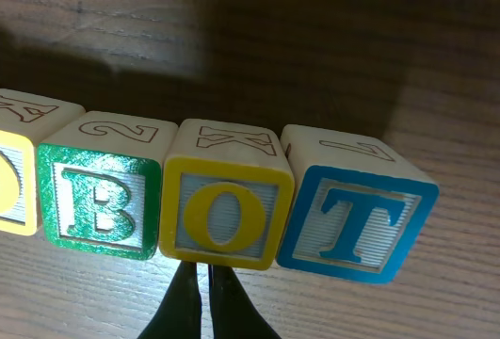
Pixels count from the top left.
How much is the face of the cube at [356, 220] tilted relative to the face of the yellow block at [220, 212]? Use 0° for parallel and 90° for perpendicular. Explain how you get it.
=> Normal (right, down, forward): [0.07, 0.41, -0.91]
Other normal: [0.10, 0.40, -0.91]
Result: 2 degrees.
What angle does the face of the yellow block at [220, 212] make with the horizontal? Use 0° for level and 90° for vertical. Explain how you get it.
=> Normal (right, down, forward): [0.10, 0.40, -0.91]
Up: [0.06, 0.41, -0.91]
Result: 2 degrees.
